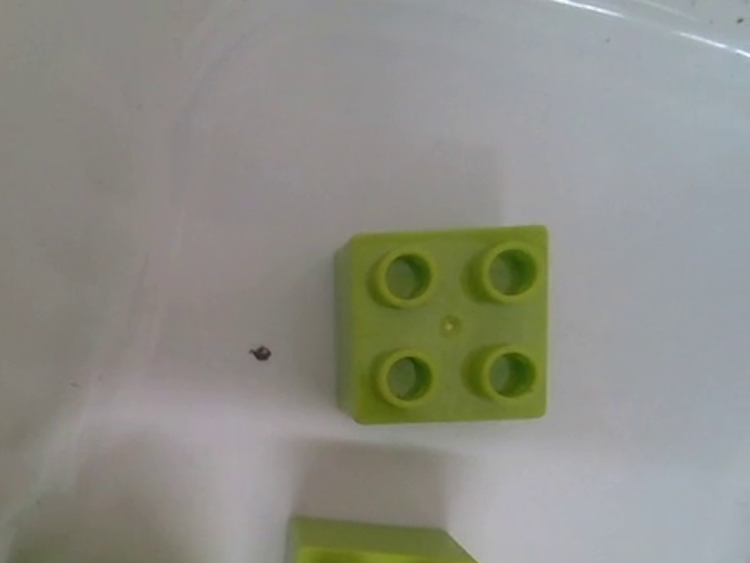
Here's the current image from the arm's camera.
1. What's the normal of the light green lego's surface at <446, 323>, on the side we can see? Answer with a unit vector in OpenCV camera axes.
x=0.17, y=-0.04, z=-0.98
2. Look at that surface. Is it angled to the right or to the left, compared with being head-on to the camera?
to the right
